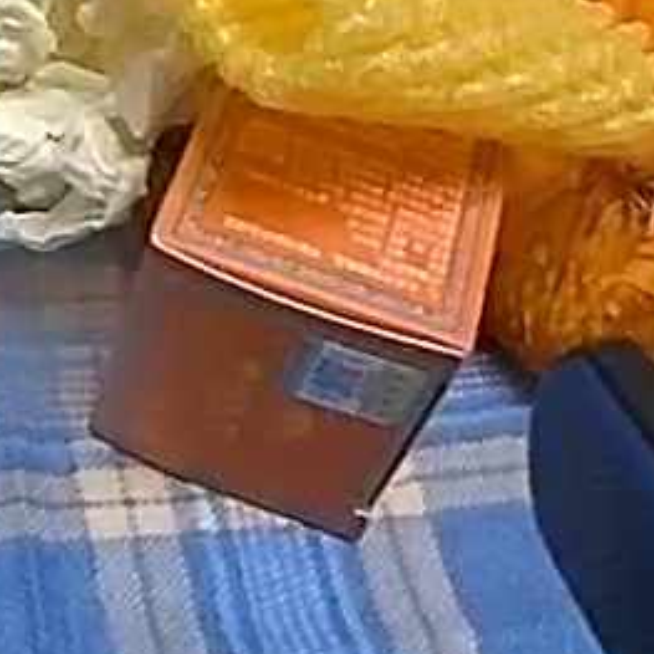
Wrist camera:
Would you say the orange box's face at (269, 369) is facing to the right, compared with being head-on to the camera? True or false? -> False.
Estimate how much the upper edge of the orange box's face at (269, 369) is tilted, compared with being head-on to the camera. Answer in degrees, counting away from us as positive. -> -48
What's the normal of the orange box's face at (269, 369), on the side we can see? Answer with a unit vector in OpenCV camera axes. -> x=-0.21, y=0.70, z=-0.68
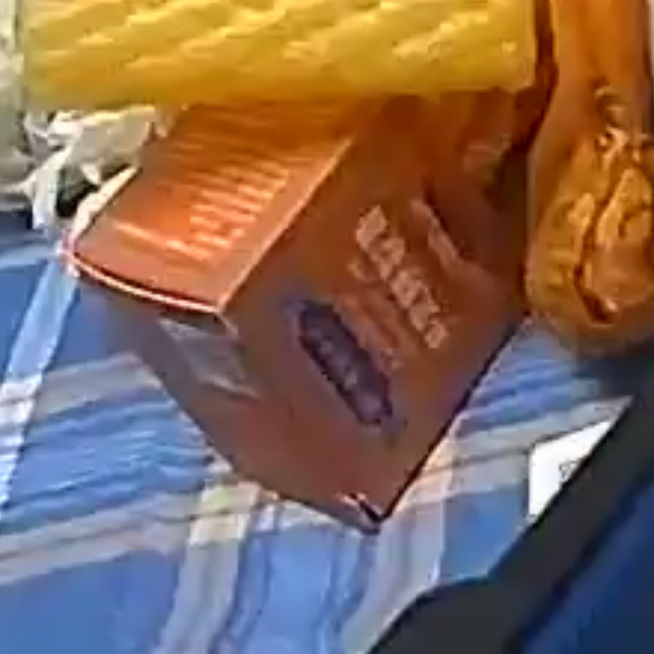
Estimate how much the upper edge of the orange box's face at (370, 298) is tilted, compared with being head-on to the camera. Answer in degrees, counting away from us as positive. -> -11
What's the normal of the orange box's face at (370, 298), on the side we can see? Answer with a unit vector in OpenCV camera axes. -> x=0.60, y=0.16, z=-0.78
